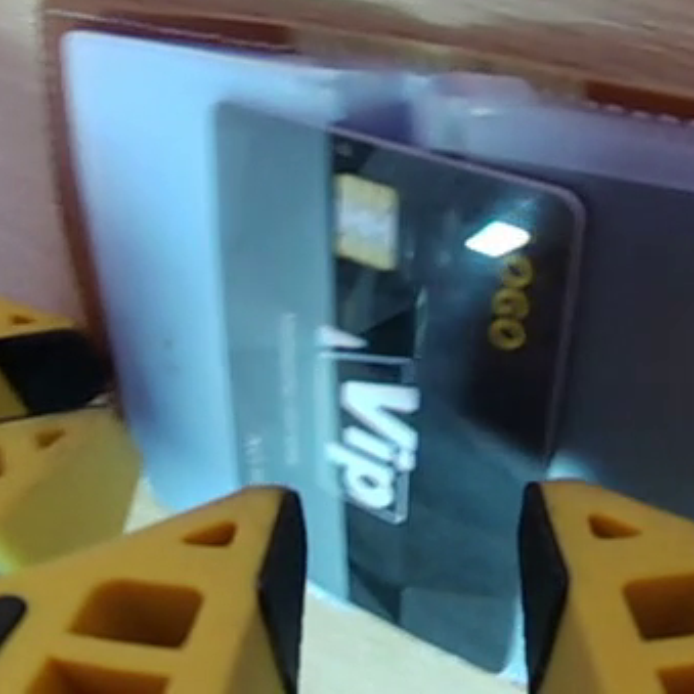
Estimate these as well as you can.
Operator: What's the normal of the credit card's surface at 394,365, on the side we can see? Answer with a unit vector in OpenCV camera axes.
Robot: (-0.60, 0.41, -0.69)
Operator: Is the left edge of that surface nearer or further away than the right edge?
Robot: further away
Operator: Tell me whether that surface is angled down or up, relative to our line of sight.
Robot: down
